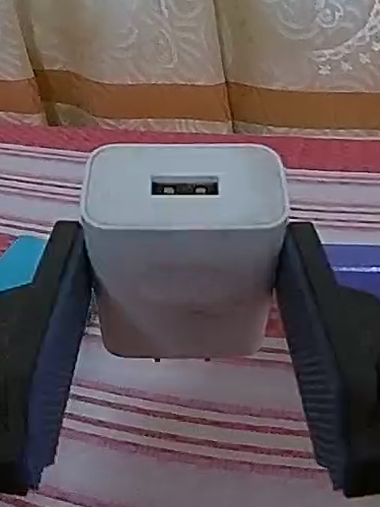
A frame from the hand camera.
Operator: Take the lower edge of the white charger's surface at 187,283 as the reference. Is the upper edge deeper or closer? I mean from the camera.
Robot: Closer.
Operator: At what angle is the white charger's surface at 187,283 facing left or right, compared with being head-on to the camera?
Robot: Right by 1°.
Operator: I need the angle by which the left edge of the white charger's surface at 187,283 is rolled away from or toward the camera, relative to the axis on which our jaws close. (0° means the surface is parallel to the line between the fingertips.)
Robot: 0°.
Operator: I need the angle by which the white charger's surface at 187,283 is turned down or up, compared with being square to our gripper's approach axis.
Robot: Down by 10°.
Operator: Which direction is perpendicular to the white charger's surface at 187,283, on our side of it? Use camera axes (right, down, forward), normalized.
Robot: (0.02, 0.66, -0.75)
